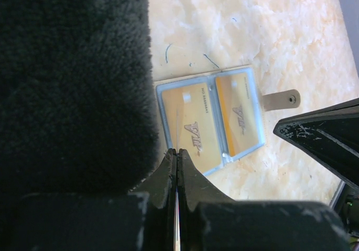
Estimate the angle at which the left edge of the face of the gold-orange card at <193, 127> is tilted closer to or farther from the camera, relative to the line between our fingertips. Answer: Closer by 35°.
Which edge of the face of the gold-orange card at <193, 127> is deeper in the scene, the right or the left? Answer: Right.
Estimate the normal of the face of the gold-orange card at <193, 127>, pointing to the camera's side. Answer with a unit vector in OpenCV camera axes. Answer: [0.58, 0.01, -0.82]
